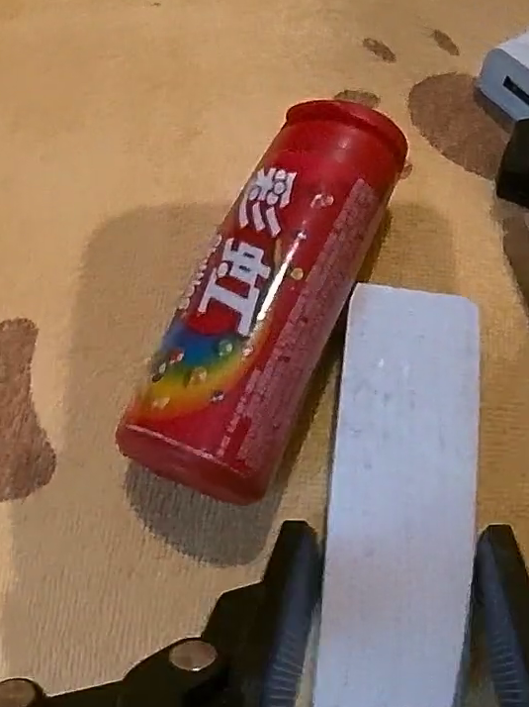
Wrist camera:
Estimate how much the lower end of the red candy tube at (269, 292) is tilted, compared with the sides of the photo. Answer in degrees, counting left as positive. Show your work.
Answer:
Ends: lower (189, 487); upper (361, 103)
Result: 24
